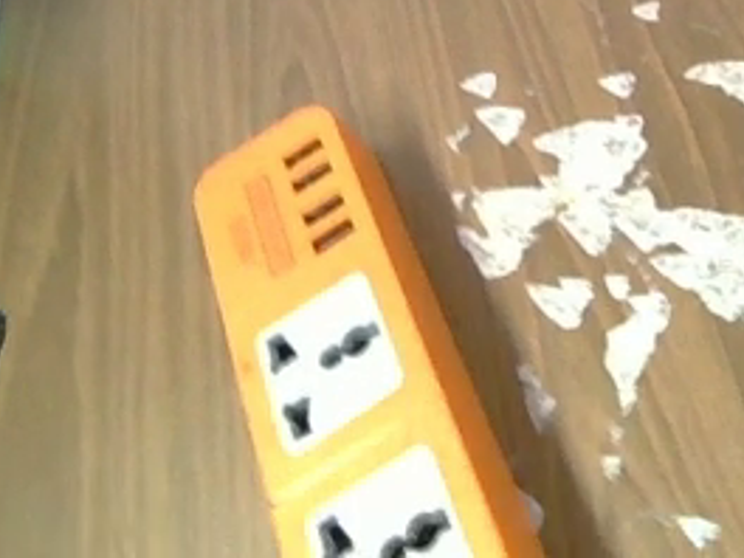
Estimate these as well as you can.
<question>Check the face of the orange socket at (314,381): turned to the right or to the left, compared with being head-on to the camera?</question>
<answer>left</answer>
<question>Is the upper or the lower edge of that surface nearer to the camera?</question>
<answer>lower</answer>
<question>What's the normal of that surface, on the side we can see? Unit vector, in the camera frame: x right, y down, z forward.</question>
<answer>[-0.45, -0.39, -0.80]</answer>
